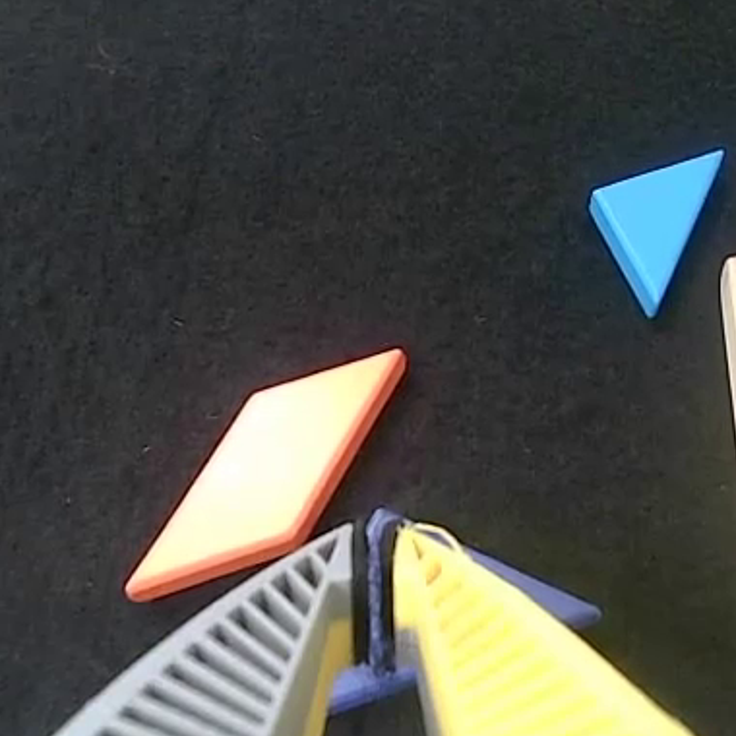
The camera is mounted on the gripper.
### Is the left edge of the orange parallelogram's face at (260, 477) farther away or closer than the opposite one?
farther away

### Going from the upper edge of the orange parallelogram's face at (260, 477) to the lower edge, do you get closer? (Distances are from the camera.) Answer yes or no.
yes

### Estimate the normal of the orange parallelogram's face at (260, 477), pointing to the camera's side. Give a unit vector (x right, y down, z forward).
[-0.20, -0.50, -0.84]

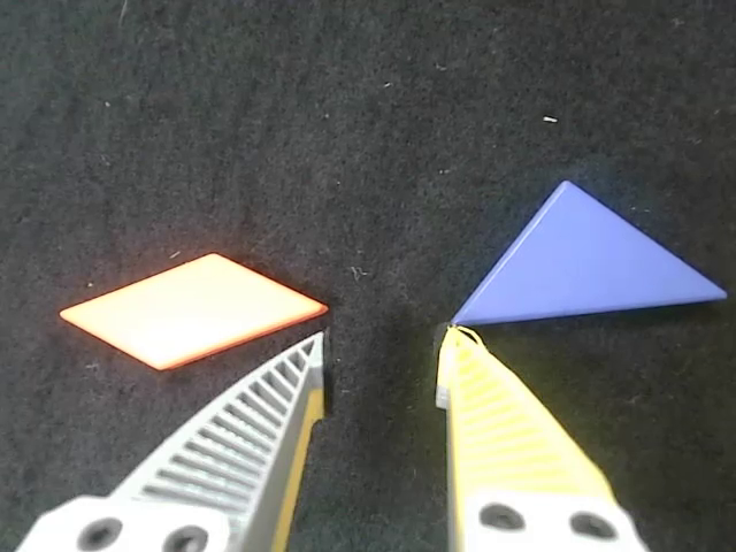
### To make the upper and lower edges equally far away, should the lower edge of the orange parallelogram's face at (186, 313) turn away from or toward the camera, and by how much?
turn it 8 degrees away from the camera

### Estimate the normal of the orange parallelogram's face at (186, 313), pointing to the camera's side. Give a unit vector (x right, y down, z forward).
[-0.14, -0.19, -0.97]

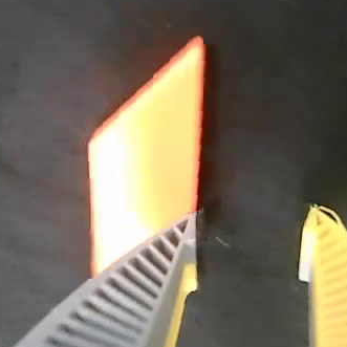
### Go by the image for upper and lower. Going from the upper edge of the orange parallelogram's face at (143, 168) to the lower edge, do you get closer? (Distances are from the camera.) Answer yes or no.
no

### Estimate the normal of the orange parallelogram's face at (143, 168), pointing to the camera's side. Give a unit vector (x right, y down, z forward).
[-0.05, 0.49, -0.87]

